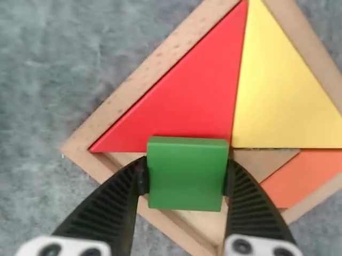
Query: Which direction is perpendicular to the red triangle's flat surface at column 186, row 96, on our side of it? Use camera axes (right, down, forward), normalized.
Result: (0.05, 0.34, -0.94)
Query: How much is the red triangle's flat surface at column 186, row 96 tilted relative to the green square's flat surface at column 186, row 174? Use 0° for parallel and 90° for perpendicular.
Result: 6°
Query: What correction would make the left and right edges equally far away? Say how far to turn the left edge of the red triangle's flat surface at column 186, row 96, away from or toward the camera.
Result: turn it 6° away from the camera
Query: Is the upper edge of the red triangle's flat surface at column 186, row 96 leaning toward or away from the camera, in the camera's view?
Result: toward
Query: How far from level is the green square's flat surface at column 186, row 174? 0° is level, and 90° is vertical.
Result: 7°
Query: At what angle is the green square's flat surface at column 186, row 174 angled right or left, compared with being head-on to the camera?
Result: 0°
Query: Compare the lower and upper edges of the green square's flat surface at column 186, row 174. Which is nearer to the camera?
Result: upper
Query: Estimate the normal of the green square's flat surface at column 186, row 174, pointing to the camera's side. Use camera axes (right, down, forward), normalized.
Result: (-0.05, 0.36, -0.93)
